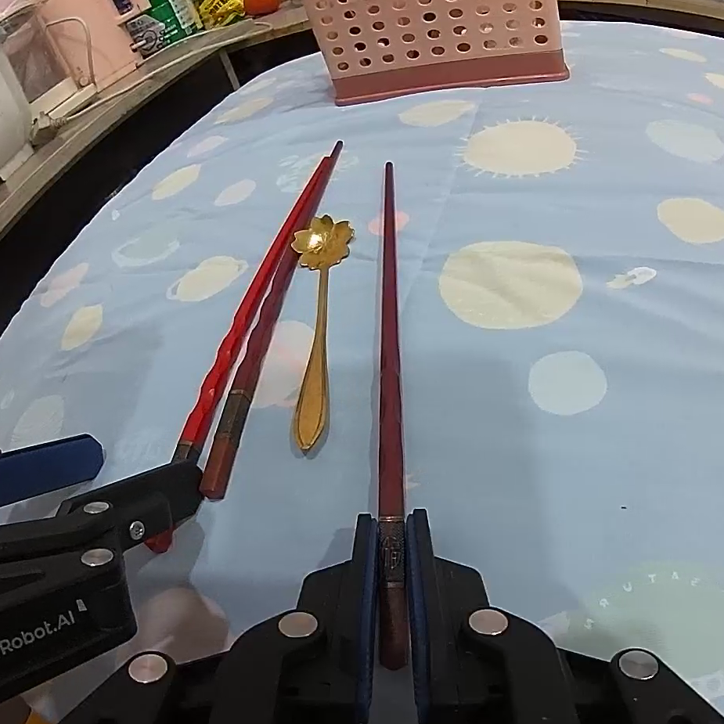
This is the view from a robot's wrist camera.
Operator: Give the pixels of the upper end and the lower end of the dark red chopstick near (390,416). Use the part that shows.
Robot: (388,163) and (393,669)
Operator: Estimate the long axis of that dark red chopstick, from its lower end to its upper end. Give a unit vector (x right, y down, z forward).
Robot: x=0.03, y=-0.74, z=0.67
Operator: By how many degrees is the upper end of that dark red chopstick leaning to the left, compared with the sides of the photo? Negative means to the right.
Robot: 1
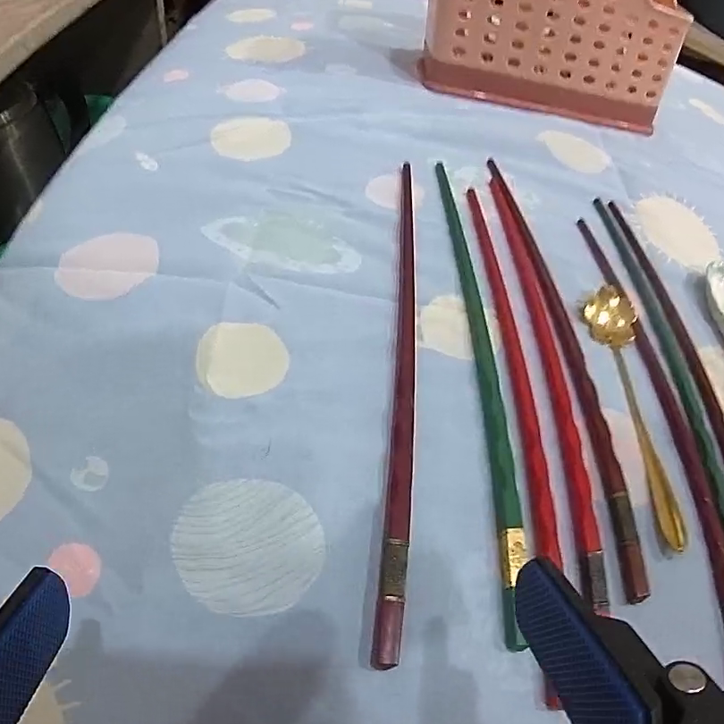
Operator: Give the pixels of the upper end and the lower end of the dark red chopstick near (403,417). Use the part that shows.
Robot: (405,163) and (383,670)
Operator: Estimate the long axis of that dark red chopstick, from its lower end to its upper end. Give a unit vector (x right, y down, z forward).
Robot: x=0.07, y=-0.80, z=0.59
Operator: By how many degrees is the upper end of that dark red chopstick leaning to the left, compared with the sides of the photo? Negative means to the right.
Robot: -2
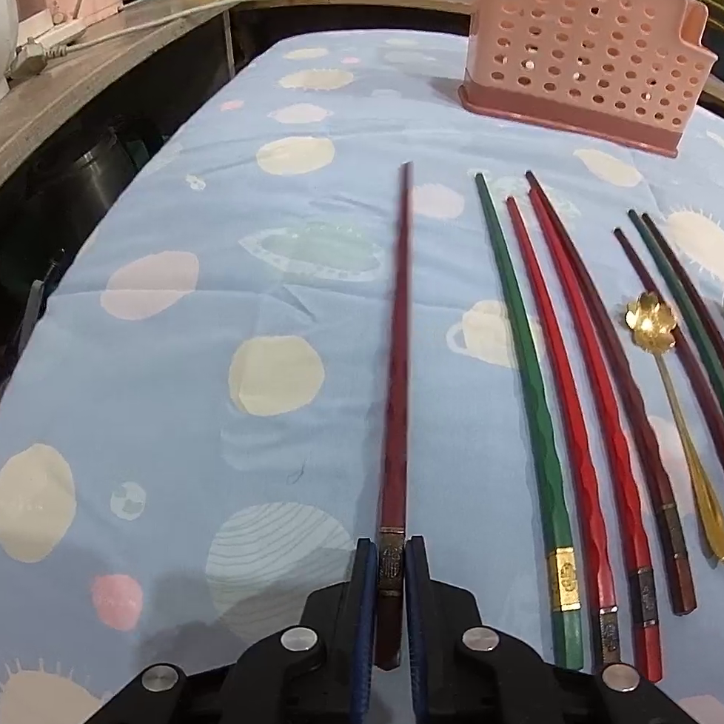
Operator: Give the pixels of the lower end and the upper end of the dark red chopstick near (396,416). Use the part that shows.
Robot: (386,669) and (406,163)
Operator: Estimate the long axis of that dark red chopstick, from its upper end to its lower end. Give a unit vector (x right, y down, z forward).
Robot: x=-0.07, y=0.80, z=-0.59
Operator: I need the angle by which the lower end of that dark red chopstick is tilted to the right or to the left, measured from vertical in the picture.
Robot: 2° left
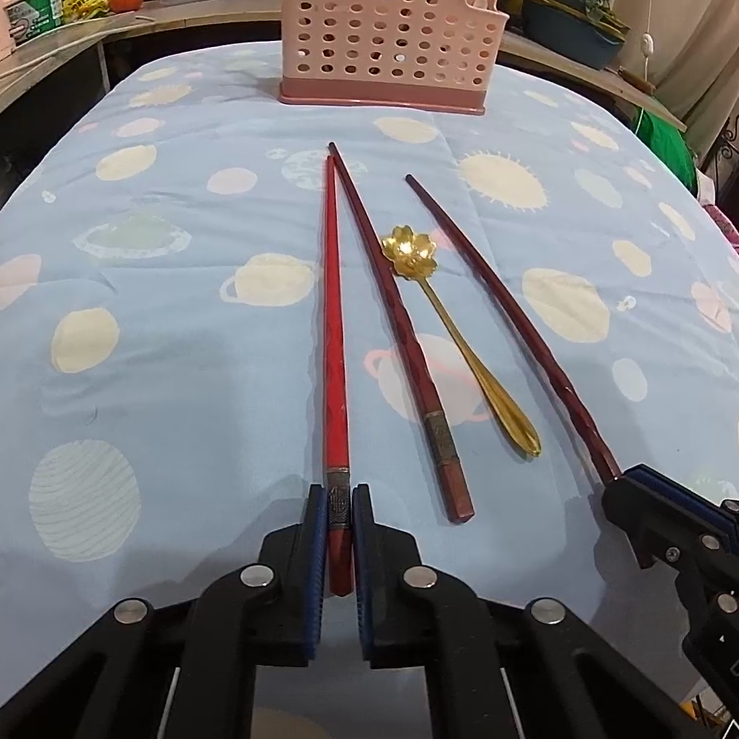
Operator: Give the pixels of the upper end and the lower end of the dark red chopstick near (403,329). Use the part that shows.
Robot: (330,143) and (463,521)
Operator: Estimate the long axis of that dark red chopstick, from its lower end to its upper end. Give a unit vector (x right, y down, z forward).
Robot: x=-0.23, y=-0.84, z=0.49
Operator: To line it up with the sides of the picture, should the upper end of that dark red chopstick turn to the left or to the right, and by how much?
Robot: turn it 19° right
